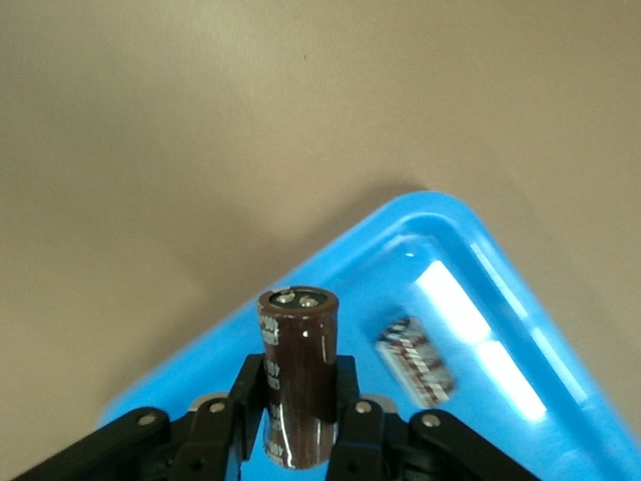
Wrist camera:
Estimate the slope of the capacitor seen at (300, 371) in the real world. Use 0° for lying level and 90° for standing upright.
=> 7°
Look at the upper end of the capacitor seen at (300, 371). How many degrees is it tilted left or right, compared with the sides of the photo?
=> left by 4°
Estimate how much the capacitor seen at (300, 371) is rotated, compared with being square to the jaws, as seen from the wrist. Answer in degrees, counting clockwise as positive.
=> -2
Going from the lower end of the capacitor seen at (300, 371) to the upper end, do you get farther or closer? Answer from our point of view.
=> closer
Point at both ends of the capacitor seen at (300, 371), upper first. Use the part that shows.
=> (294, 286) and (307, 469)
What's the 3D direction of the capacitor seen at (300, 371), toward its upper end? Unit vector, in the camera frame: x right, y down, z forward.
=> (-0.05, -0.98, -0.17)
